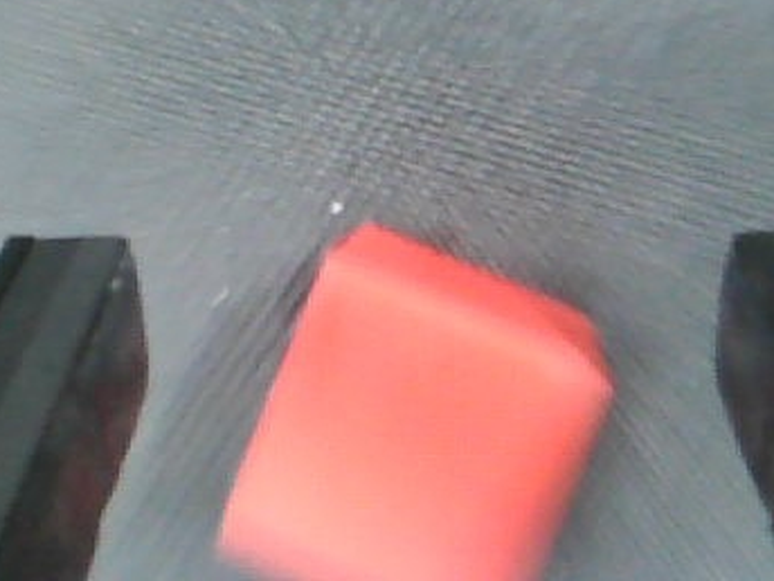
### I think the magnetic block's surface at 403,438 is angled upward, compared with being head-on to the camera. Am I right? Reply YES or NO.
NO

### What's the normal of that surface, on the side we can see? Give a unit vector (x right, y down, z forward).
x=-0.11, y=0.15, z=-0.98

